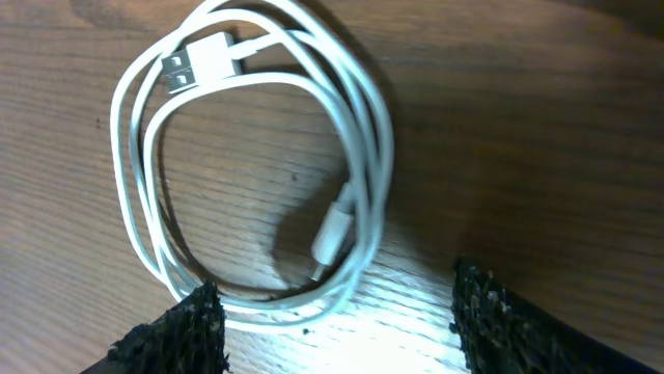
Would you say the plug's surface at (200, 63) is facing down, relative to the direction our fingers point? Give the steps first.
Normal (right, down, forward): (-0.32, 0.24, -0.92)
Fingers: (0.00, -0.42, 0.91)
Result: no
